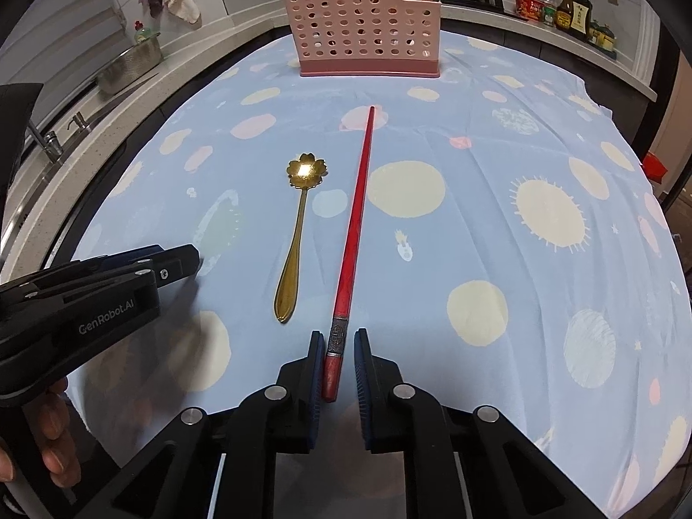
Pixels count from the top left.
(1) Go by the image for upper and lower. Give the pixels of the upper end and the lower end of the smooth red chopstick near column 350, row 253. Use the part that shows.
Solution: column 372, row 106 and column 327, row 401
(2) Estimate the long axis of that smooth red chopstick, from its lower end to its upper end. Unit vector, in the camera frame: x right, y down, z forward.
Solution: [0.14, -0.85, 0.51]
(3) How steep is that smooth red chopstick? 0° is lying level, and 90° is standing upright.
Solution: 1 degree.
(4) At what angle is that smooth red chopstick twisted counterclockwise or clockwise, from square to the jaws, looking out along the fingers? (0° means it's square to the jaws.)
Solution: 12 degrees CW.
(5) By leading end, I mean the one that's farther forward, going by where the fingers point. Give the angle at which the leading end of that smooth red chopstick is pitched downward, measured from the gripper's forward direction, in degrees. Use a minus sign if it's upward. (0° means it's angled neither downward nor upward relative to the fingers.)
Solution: -47
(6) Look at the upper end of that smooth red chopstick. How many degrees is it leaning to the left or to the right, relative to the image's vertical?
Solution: 9 degrees right.
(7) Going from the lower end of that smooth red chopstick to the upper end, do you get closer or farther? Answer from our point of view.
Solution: Farther.
